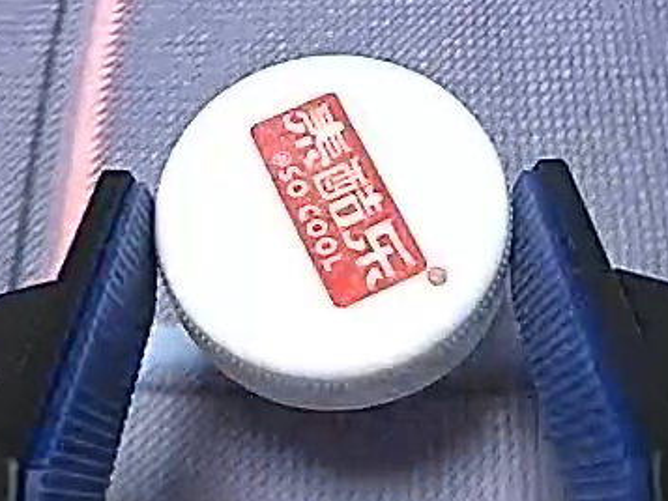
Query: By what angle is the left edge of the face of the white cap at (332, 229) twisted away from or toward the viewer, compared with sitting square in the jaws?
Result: away by 5 degrees
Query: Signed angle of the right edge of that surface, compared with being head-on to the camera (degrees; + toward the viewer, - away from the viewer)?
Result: 5
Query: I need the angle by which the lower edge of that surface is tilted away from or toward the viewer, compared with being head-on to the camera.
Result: toward by 21 degrees
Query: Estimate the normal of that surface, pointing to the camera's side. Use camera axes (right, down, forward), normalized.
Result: [-0.08, -0.34, -0.94]
